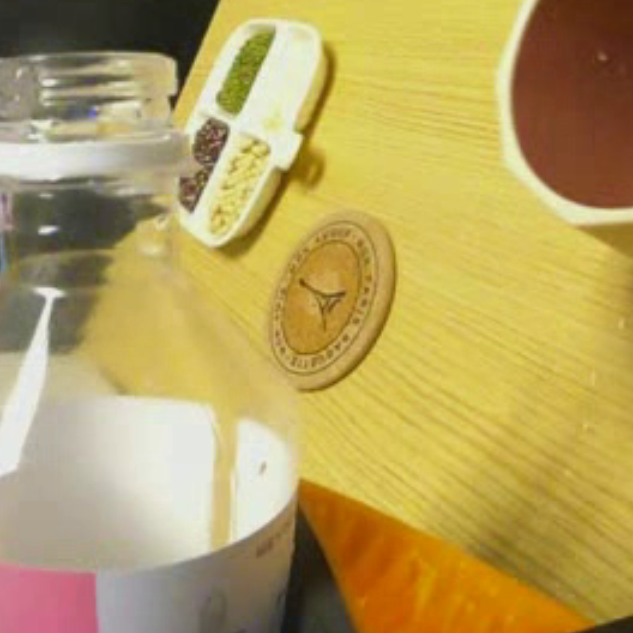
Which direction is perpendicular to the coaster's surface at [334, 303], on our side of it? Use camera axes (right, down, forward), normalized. (-0.77, -0.29, -0.58)
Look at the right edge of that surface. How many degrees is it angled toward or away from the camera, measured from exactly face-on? 52 deg toward.
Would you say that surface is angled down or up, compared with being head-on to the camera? Up.
